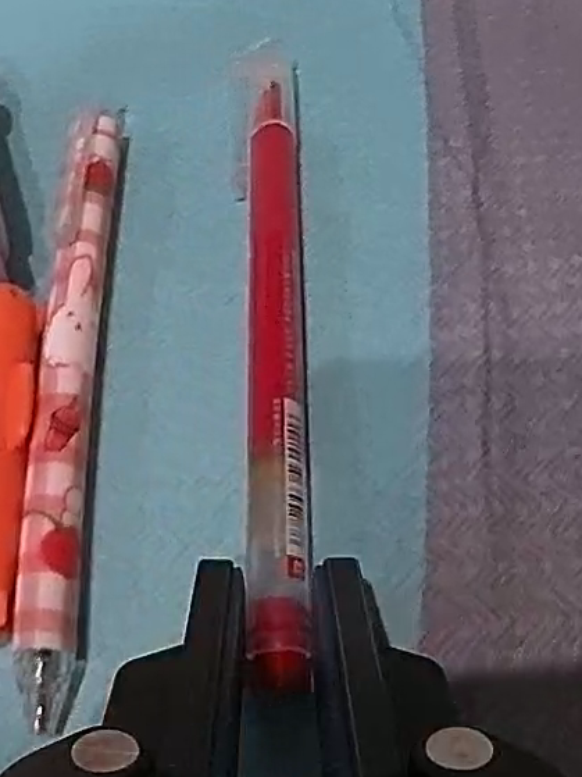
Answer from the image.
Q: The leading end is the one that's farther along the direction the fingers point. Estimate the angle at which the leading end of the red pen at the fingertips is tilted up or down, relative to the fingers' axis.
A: Up by 43°
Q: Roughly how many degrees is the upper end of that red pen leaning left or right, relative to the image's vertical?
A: Left by 1°
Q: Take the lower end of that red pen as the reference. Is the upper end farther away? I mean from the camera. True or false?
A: True
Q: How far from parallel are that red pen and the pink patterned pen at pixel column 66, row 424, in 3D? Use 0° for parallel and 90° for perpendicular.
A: 1°
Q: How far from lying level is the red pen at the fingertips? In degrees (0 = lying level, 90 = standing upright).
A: 0°
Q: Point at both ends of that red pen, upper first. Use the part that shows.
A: column 269, row 52 and column 282, row 693
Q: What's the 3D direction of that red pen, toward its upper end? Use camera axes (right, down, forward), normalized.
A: [-0.03, -0.86, 0.51]
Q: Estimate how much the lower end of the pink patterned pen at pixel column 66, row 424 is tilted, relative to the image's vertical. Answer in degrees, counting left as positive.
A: 6
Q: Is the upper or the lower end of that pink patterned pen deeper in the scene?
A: The upper end
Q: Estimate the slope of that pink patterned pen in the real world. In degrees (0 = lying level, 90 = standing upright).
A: 0°
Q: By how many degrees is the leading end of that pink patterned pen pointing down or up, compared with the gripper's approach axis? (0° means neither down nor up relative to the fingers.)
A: Up by 42°
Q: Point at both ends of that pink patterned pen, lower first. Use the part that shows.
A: column 43, row 737 and column 108, row 112
